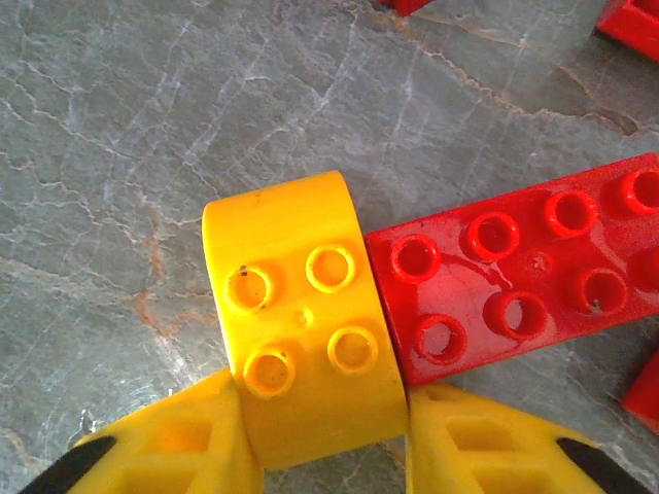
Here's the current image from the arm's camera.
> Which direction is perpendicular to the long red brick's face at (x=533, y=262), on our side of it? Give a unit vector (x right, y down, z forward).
[-0.10, -0.13, -0.99]
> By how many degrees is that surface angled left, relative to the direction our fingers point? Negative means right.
6
